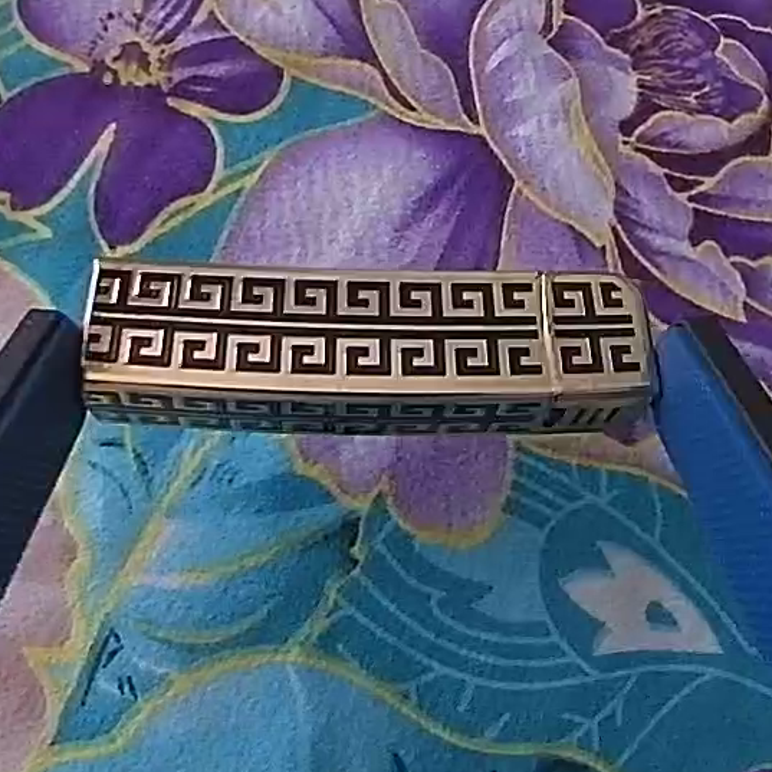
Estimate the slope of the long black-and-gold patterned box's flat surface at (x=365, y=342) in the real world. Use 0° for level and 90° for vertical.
13 deg

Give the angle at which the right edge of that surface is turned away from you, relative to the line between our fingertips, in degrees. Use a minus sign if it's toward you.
-3

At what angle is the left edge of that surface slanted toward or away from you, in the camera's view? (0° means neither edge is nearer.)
away from me by 2 deg

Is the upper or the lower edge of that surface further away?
the upper edge

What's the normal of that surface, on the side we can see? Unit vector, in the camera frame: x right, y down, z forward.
[-0.01, -0.49, -0.87]

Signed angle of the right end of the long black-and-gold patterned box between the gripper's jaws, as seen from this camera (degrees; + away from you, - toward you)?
-3

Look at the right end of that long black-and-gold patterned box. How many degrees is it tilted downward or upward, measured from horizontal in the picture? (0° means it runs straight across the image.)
downward by 3 deg

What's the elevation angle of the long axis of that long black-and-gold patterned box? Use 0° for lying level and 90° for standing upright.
3 deg

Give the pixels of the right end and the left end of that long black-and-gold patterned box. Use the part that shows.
(x=657, y=360) and (x=82, y=329)

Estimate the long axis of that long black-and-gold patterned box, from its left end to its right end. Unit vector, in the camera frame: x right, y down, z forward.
[1.00, 0.05, -0.02]

